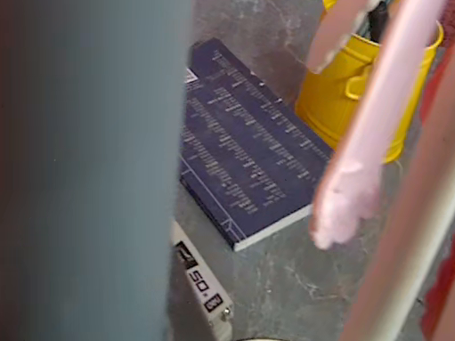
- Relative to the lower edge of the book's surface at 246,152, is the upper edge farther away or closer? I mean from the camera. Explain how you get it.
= Normal (right, down, forward): (0.17, -0.68, -0.71)
Result: farther away
